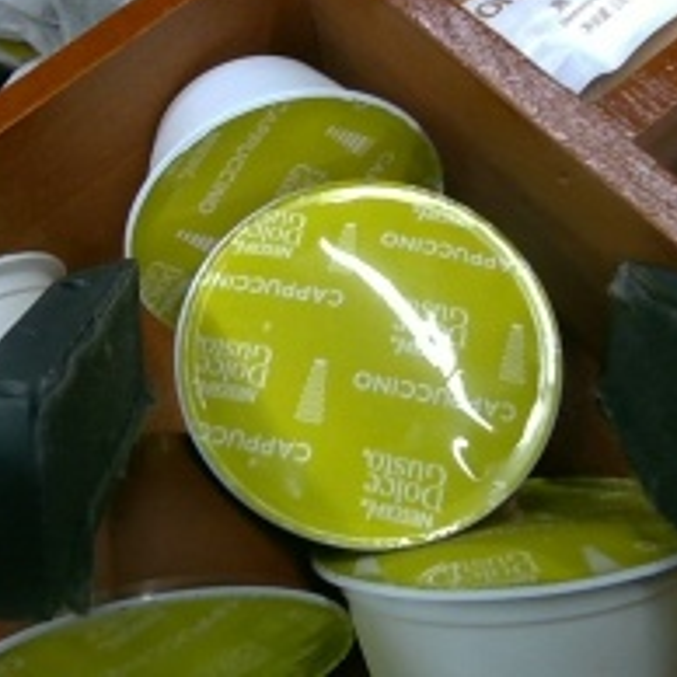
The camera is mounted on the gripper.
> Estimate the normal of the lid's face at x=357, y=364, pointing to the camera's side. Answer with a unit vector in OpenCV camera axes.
x=-0.03, y=-0.30, z=-0.95
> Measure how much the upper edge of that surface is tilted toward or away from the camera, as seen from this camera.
away by 16°
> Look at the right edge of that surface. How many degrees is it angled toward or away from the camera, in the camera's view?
0°
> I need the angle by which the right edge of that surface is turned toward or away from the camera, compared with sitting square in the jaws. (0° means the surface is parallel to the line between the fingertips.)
toward by 4°
